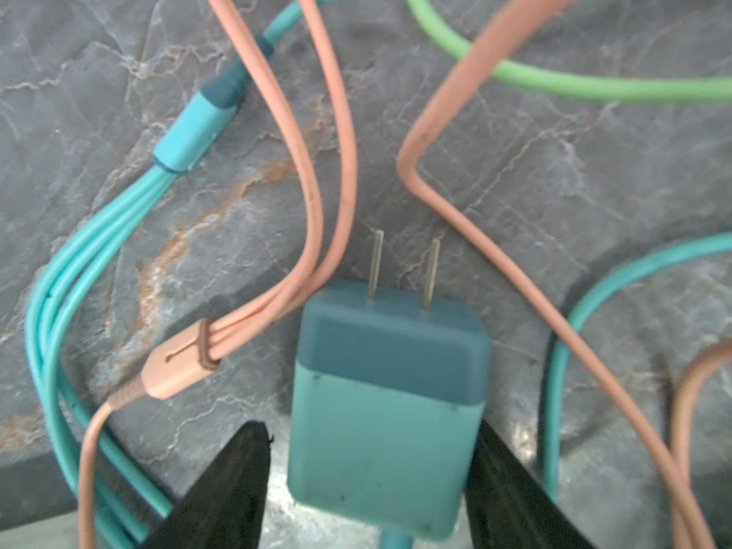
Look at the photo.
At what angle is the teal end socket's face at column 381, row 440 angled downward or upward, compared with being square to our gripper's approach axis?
up by 22°
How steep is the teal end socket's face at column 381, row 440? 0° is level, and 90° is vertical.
1°
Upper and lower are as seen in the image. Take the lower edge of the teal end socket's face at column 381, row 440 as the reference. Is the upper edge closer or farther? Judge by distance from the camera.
closer
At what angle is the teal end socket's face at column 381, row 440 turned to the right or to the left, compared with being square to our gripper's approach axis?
left by 9°
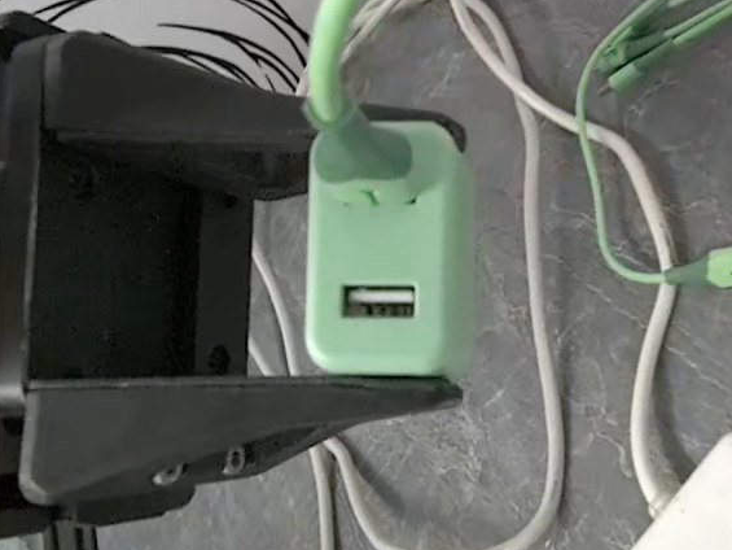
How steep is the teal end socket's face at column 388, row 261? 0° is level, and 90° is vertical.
43°
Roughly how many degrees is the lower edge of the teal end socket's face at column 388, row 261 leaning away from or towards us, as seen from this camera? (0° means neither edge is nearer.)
towards by 3°
